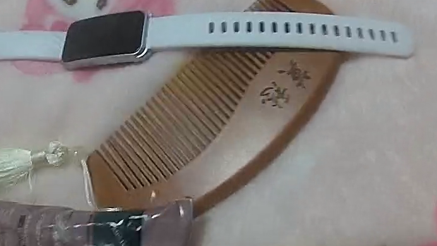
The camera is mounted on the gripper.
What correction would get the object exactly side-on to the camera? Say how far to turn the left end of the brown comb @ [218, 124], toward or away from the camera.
Turn it 7 degrees away from the camera.
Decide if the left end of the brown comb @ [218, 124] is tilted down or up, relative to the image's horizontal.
Down.
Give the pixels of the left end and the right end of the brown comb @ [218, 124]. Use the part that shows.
[92, 196] and [342, 52]
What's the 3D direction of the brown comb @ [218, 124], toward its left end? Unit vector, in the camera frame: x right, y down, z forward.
x=-0.86, y=0.49, z=-0.11
